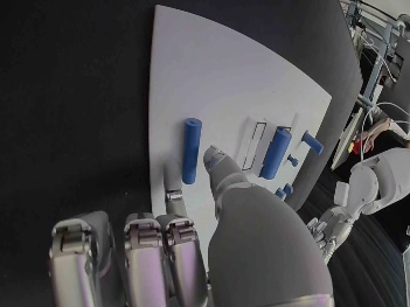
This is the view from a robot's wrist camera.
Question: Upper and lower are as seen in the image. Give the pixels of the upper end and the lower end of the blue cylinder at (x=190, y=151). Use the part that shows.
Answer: (x=193, y=118) and (x=188, y=184)

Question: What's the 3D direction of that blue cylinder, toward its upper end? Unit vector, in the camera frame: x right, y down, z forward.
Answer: x=0.14, y=-0.85, z=-0.51

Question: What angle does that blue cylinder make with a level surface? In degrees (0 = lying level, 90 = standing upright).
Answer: 2°

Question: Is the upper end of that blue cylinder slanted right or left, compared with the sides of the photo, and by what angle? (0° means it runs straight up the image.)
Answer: Right by 5°

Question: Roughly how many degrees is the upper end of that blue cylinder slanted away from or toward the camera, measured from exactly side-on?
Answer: Toward the camera by 31°

